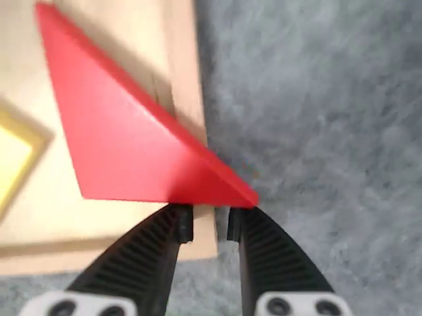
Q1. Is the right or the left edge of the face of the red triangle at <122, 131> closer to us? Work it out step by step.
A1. Normal (right, down, forward): x=-0.11, y=0.43, z=-0.90
Result: The right edge.

